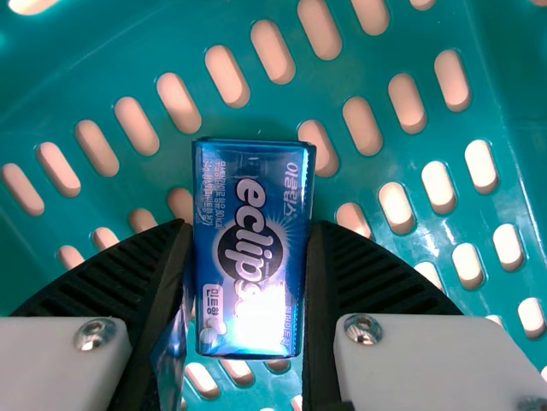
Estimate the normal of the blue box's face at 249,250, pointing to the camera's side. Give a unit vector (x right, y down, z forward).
(0.01, 0.20, -0.98)

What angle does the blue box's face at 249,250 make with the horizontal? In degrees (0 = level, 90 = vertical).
4°.

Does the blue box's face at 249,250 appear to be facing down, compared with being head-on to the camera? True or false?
True.

